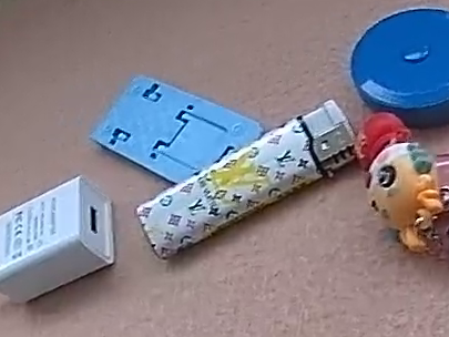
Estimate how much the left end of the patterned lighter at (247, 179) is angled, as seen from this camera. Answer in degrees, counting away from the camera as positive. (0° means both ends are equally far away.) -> 7
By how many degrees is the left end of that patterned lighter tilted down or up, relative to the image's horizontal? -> down by 29°
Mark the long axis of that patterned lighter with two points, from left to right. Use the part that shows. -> (145, 237) and (351, 125)
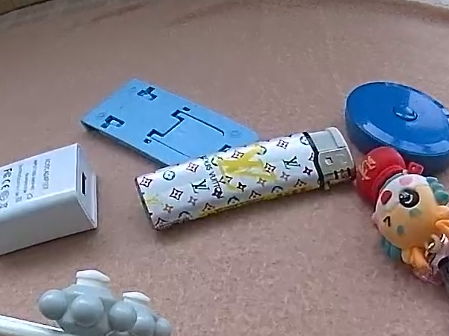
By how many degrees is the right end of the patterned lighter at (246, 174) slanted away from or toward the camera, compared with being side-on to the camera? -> away by 12°
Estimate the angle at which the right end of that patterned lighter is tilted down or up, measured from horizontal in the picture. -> up by 15°
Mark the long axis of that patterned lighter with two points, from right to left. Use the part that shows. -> (350, 151) and (143, 205)
